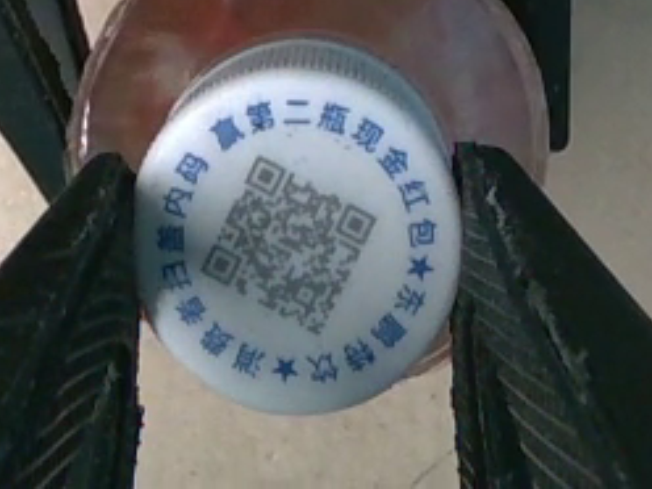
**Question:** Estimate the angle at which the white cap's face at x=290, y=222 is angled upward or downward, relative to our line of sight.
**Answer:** 20° down

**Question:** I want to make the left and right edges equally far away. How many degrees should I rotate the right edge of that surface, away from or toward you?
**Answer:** turn it 4° away from me

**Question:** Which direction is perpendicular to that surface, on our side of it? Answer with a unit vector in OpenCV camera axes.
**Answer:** [-0.04, 0.35, -0.93]

